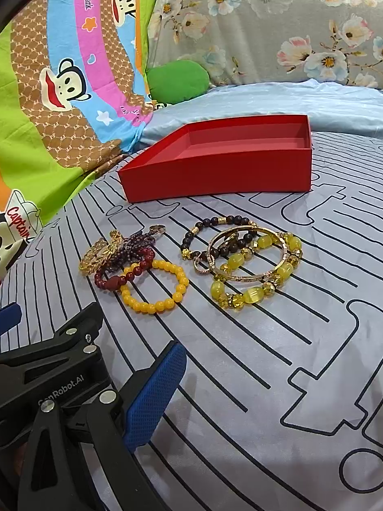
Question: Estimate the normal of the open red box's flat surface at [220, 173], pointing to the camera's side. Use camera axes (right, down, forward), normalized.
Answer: (-0.29, 0.69, -0.66)

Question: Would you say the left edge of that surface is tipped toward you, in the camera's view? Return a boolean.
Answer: False

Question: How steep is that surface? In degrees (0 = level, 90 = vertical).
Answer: 88 degrees

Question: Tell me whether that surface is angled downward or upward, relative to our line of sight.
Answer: Down

